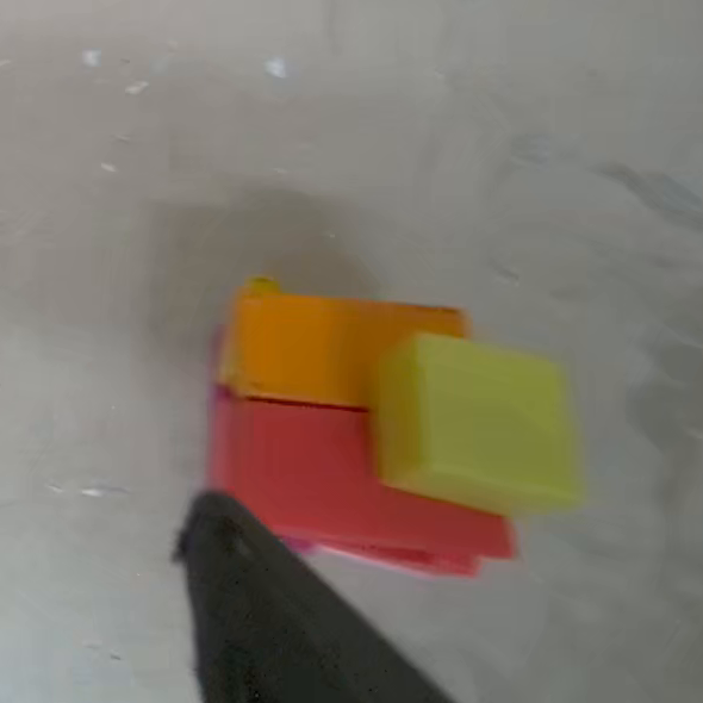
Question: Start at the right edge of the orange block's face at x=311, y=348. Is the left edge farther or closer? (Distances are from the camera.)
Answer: Closer

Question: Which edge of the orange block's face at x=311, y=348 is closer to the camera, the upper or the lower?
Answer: The lower edge

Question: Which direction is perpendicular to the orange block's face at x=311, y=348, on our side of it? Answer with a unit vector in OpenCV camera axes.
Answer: [0.28, -0.28, -0.92]

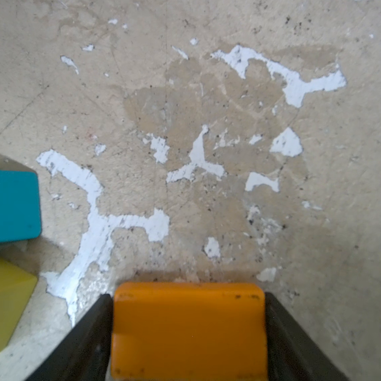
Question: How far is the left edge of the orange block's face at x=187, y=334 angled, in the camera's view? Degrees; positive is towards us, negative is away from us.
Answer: 1

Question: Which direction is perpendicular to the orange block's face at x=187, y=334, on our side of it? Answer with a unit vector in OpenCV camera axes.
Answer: [0.03, -0.17, -0.98]

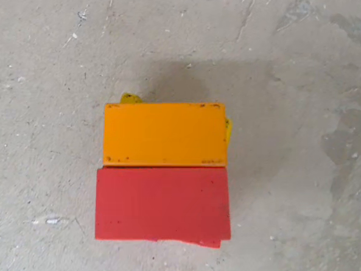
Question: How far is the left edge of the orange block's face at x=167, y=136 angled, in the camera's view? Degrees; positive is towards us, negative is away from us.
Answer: 0

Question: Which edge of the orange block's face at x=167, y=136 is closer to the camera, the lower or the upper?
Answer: The lower edge

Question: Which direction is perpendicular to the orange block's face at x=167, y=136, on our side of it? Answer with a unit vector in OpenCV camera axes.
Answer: [0.03, -0.23, -0.97]

